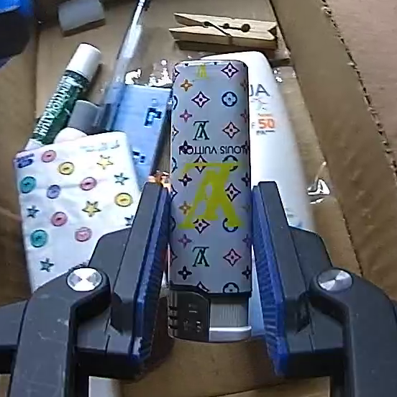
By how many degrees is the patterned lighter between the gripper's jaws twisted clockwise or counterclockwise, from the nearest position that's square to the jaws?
Clockwise by 1 deg.
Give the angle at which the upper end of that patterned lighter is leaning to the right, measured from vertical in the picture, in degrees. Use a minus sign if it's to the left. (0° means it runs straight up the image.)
1
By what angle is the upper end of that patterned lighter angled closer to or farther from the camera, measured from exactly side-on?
Farther from the camera by 7 deg.
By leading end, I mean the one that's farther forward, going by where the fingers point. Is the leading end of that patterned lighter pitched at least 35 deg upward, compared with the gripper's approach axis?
Yes.
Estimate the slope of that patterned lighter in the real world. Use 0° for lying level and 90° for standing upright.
9 deg.
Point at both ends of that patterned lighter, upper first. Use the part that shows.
(213, 60) and (208, 341)
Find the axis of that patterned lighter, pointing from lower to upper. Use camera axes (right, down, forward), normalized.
x=0.02, y=-0.99, z=0.12
